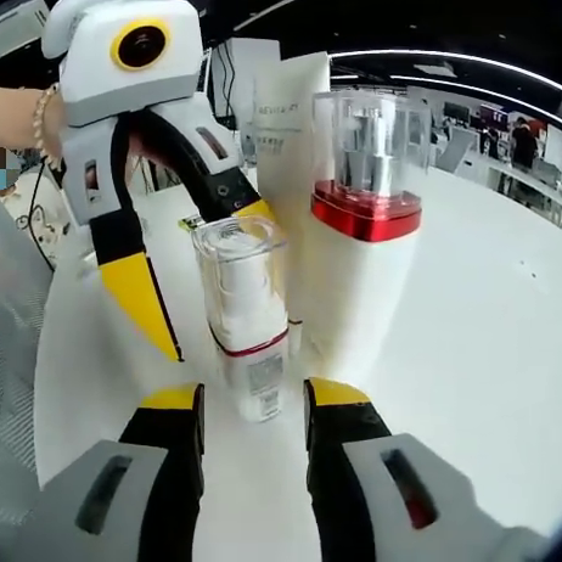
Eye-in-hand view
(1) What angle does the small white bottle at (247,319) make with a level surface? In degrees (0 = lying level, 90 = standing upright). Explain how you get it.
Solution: Ends: lower (263,421); upper (232,217)
Axis, upper to lower (right, down, forward): [0.05, 0.85, 0.52]
Up: [-0.01, -0.79, -0.61]
Result: 84°
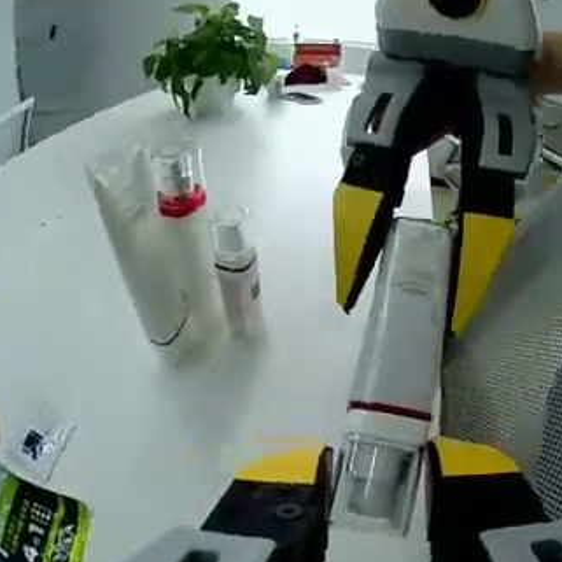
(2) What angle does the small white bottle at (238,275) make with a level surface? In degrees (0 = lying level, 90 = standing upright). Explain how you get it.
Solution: Ends: lower (251,340); upper (227,210)
Axis, upper to lower (right, down, forward): [0.08, 0.80, 0.60]
Up: [-0.04, -0.77, -0.64]
Result: 87°
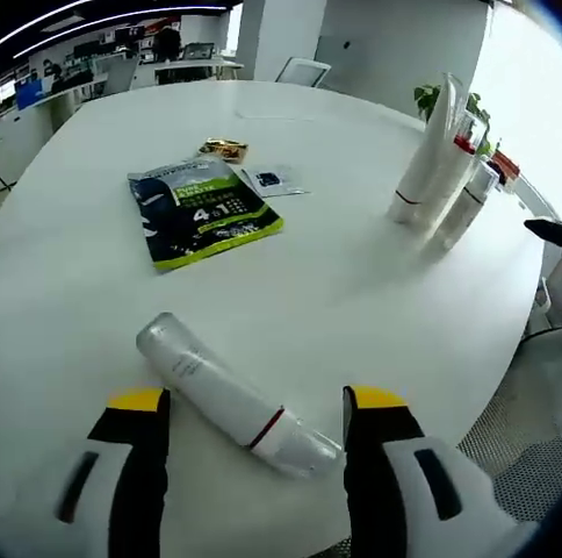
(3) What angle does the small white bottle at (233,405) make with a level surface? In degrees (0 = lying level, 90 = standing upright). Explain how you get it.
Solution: Ends: right (329,470); left (147,325)
Axis, left to right (right, down, forward): [0.81, 0.55, -0.20]
Up: [0.19, -0.59, -0.79]
Result: 1°
